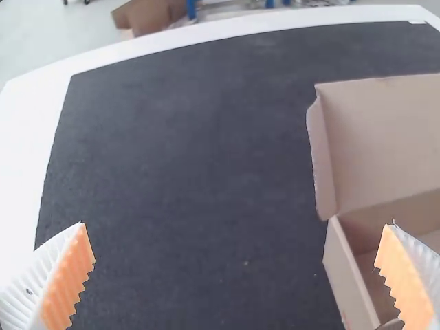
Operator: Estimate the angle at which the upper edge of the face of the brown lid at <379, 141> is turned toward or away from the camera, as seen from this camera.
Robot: away from the camera by 6°
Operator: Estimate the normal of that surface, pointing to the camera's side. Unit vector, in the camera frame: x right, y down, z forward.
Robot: [-0.01, -0.03, -1.00]
